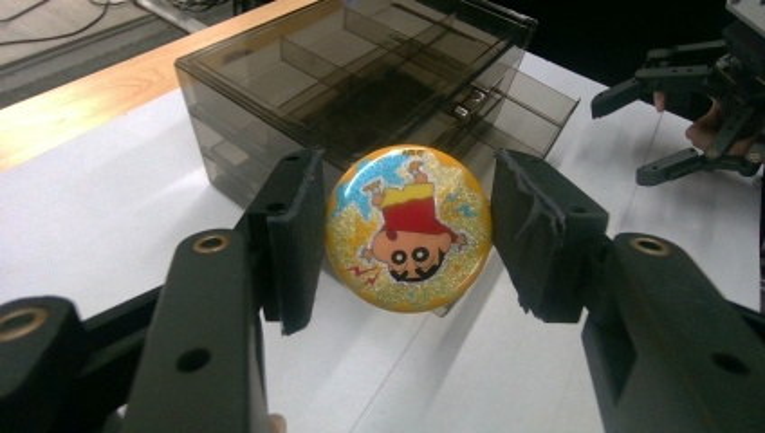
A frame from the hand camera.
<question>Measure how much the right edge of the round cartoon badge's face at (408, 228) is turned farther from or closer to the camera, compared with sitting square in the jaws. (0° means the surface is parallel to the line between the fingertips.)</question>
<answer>Farther from the camera by 1 degree</answer>
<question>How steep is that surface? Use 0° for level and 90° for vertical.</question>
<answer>36 degrees</answer>
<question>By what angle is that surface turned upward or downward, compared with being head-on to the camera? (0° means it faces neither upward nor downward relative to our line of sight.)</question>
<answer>Upward by 2 degrees</answer>
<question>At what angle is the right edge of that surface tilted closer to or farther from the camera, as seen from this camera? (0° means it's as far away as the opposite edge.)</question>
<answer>Farther from the camera by 4 degrees</answer>
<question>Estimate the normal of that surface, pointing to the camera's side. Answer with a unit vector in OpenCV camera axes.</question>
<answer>(0.01, -0.06, -1.00)</answer>
